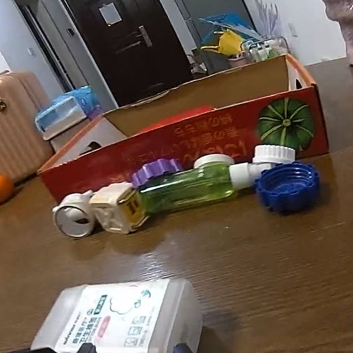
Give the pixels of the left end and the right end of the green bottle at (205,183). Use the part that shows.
(142,202) and (268,166)
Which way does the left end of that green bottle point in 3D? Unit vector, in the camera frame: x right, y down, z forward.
x=-0.92, y=0.29, z=0.27
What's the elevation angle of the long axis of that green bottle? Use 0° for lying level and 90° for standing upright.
1°
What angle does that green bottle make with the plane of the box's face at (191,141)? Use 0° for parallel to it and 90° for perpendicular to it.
4°
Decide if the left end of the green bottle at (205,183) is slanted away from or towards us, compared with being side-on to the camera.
Away
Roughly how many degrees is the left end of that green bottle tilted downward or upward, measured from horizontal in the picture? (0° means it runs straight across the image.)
Down by 16°
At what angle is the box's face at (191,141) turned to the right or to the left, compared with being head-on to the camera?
Left by 9°
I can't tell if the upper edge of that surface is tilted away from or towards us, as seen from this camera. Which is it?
Towards
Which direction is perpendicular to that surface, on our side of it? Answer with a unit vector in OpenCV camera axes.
x=-0.17, y=0.50, z=-0.85
